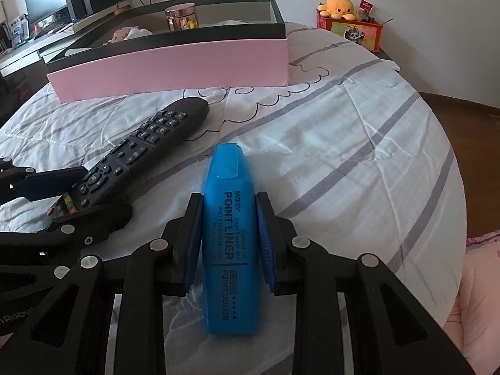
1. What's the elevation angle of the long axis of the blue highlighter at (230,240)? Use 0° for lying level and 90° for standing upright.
6°
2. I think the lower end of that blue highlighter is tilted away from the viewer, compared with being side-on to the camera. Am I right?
no
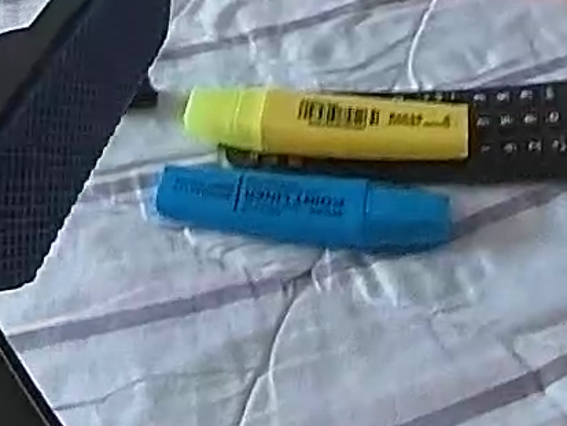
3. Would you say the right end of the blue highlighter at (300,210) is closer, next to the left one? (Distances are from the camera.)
yes
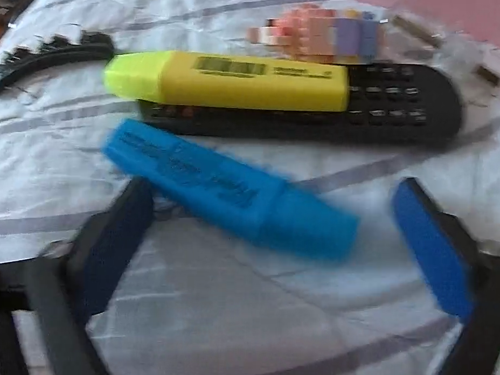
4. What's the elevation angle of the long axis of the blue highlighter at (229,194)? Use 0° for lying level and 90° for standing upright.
2°
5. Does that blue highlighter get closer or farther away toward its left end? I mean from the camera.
farther away
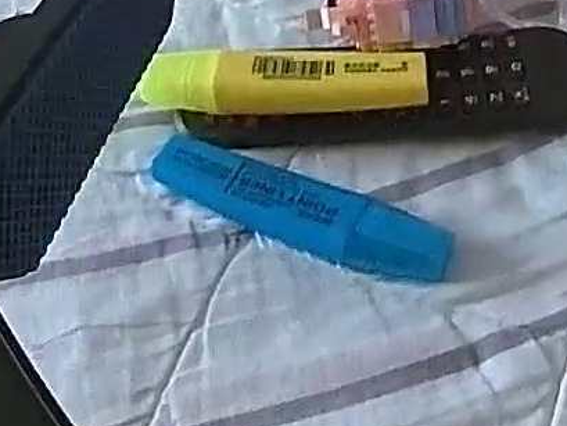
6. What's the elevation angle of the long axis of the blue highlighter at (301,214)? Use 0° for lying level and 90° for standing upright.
1°
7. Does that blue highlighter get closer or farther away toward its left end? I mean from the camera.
farther away
